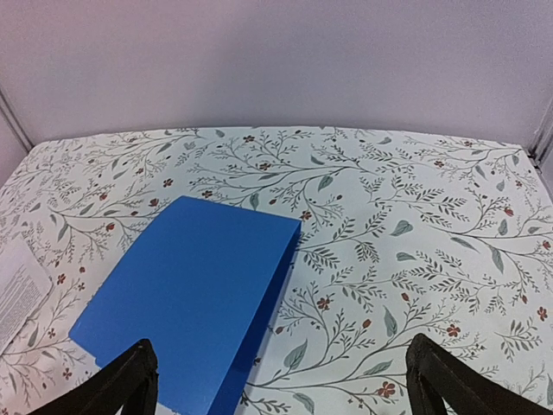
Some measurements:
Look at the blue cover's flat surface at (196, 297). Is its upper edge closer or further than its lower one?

further

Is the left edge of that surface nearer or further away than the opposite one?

further away

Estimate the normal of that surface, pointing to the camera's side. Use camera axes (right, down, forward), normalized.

[-0.08, -0.77, -0.63]

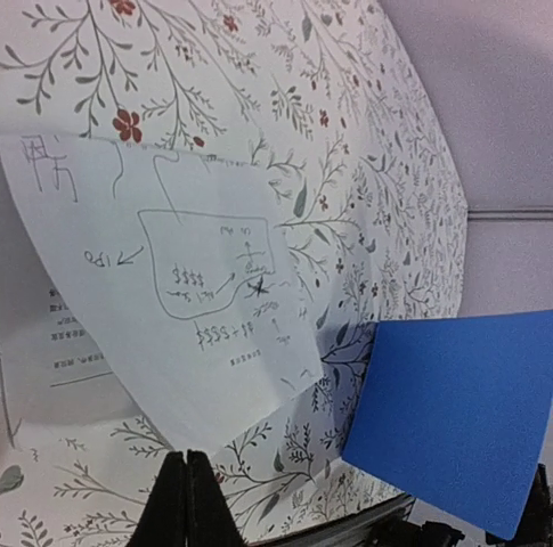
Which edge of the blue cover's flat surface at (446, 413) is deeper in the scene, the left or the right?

the left edge

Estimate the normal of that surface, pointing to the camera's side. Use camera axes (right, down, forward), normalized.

[-0.87, -0.30, -0.38]

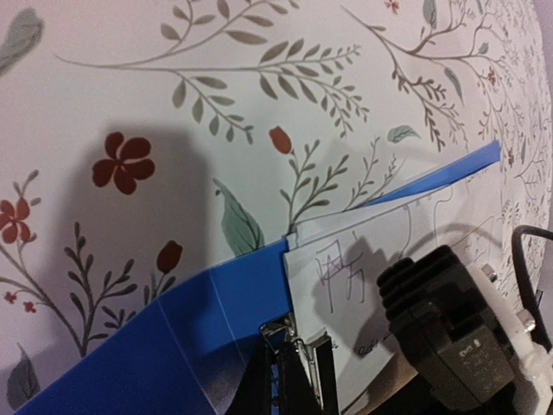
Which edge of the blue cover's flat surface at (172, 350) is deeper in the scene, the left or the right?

the right edge

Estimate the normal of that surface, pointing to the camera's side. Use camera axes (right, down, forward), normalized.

[0.46, 0.10, -0.88]

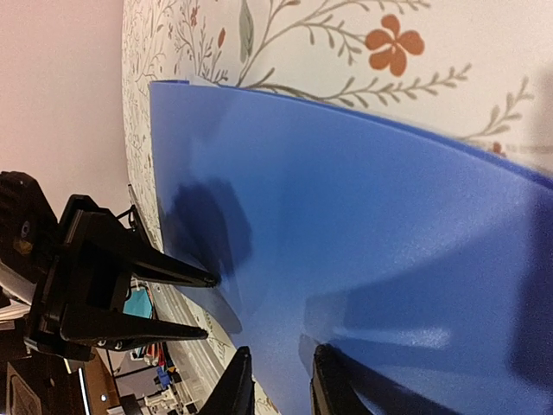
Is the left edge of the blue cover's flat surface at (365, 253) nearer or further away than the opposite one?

further away

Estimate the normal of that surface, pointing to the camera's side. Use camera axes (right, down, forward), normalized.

[-0.82, 0.22, -0.52]

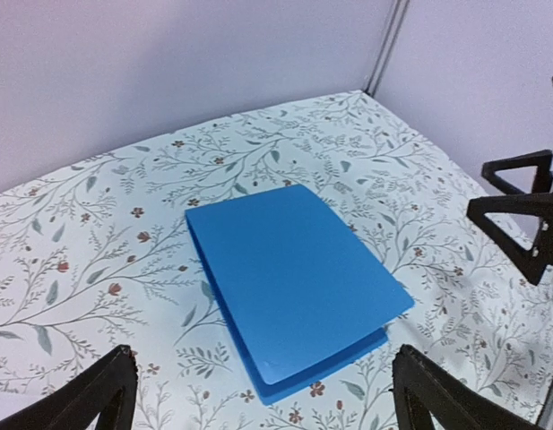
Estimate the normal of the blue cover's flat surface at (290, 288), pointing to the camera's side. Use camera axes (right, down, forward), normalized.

[0.07, -0.73, -0.68]

